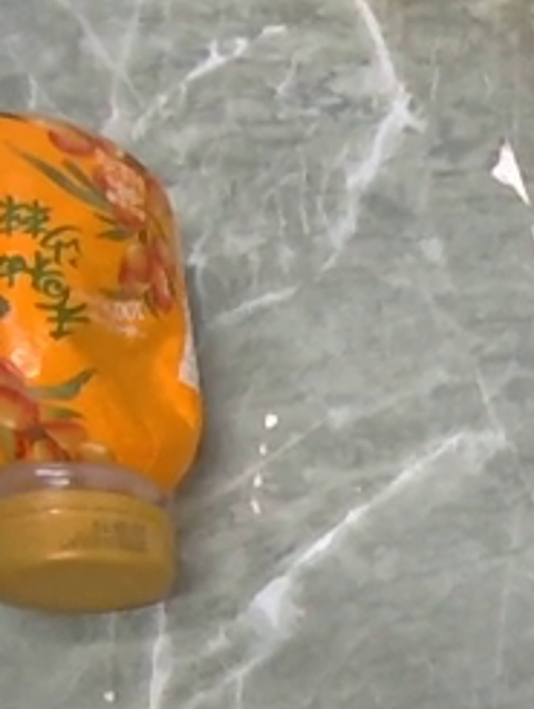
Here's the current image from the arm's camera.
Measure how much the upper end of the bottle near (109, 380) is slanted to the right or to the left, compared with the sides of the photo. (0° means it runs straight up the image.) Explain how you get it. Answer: Ends: upper (112, 133); lower (106, 611)
Result: 1 deg right.
